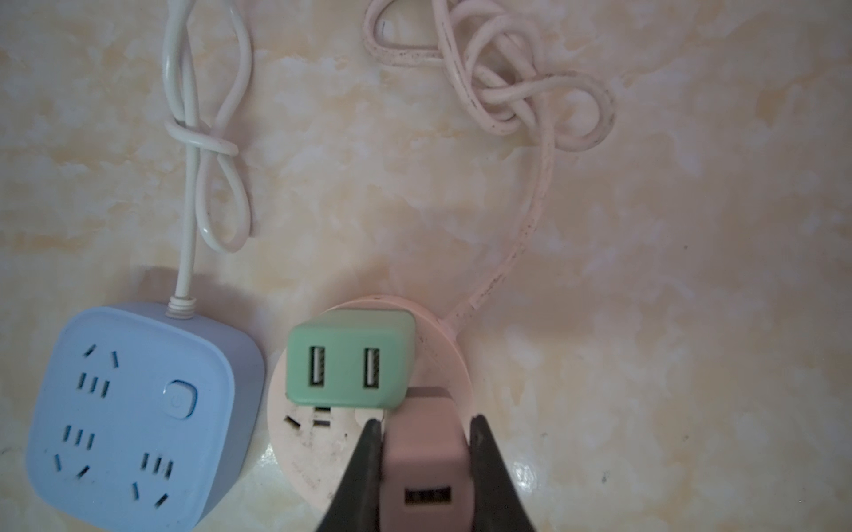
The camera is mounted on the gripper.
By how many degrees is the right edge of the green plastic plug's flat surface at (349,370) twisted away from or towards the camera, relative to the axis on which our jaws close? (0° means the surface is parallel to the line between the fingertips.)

Towards by 3 deg

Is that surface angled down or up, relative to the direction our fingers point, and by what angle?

Up by 28 deg

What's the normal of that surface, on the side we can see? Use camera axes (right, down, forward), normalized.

(-0.03, -0.02, -1.00)

